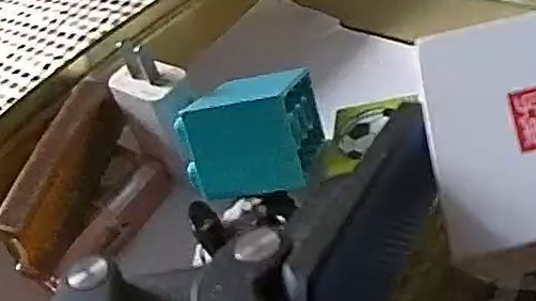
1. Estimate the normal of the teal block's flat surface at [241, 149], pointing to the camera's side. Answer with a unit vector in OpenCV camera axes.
(-0.21, 0.19, -0.96)
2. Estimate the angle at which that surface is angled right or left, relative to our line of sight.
15 deg left
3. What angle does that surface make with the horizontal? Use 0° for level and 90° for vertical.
61 deg
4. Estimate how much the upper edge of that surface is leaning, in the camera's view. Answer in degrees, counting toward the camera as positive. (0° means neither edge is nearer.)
11
